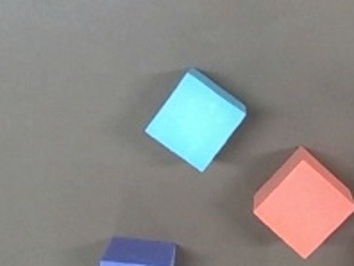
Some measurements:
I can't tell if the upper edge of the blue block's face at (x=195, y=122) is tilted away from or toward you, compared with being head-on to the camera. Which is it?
Toward.

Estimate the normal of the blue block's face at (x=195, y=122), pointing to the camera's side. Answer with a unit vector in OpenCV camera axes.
x=-0.09, y=0.16, z=-0.98

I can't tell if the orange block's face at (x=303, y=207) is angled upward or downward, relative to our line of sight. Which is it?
Down.

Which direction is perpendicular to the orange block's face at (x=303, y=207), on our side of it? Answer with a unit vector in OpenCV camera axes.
x=-0.11, y=0.17, z=-0.98

